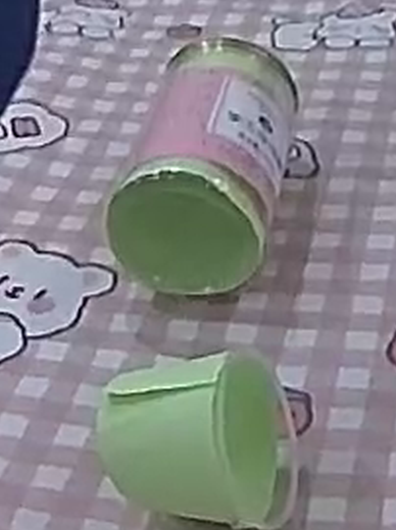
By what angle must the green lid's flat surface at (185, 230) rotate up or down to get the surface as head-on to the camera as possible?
Turn it 30 degrees up
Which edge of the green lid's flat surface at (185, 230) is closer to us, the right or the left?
The right edge
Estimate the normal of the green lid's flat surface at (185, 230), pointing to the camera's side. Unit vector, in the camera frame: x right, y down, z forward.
[-0.19, 0.52, -0.84]
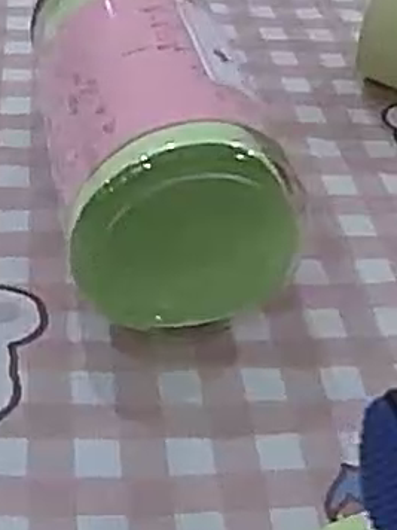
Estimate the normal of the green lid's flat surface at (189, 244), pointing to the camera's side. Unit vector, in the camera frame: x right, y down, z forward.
[0.22, 0.61, -0.76]
